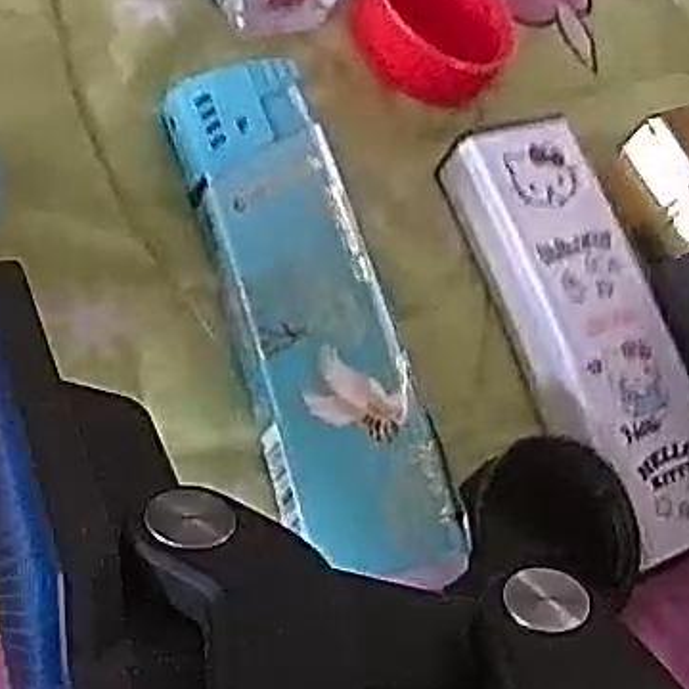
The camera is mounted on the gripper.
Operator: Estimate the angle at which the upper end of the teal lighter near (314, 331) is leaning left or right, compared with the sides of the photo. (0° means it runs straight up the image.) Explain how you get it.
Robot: Ends: upper (226, 60); lower (388, 603)
Result: Left by 17 degrees
